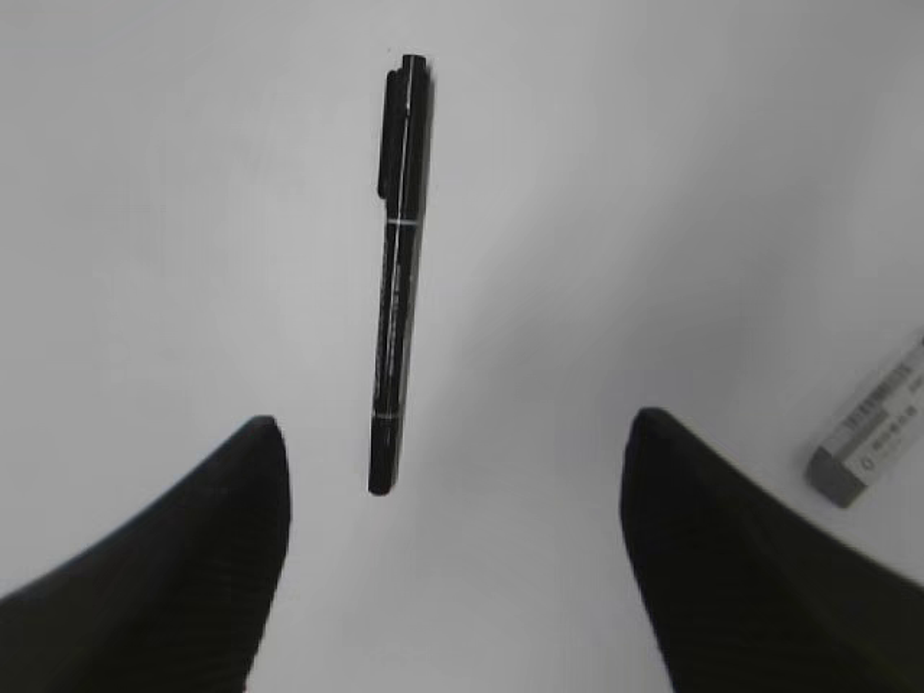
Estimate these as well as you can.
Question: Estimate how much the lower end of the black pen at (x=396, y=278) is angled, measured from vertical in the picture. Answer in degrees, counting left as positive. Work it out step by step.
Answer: Ends: lower (x=381, y=494); upper (x=411, y=55)
Result: 4

